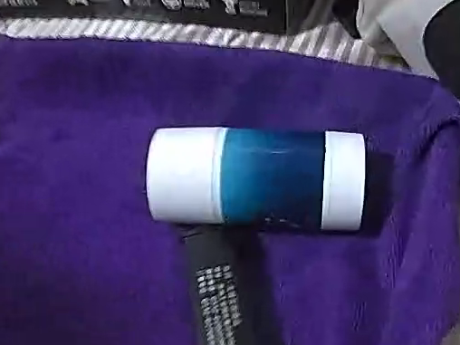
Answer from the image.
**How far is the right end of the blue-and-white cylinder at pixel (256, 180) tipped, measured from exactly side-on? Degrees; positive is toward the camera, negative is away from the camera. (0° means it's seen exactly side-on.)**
6

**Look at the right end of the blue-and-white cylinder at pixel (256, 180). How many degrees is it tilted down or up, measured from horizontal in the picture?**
3° down

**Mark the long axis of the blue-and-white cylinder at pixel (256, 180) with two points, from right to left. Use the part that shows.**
(367, 188) and (145, 175)

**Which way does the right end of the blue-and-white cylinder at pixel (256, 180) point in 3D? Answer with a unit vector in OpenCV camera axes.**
[0.99, 0.05, -0.15]

